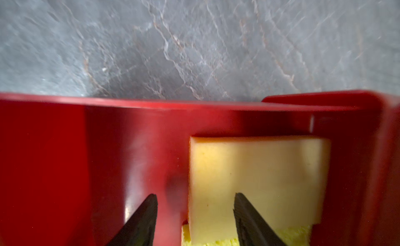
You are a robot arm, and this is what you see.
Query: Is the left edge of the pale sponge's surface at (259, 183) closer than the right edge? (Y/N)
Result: Y
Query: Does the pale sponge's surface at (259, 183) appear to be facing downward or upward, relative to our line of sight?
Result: down
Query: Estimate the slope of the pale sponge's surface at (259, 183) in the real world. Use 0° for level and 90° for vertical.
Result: 5°
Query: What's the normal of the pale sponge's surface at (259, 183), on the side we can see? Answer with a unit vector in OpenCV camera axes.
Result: (0.18, 0.12, -0.98)
